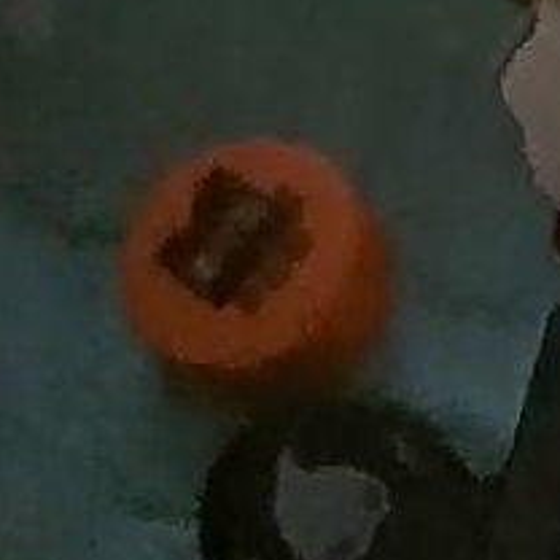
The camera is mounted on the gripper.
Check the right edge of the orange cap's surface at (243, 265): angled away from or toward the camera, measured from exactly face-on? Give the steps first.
Normal (right, down, forward): (-0.35, -0.40, -0.85)
Result: Toward the camera
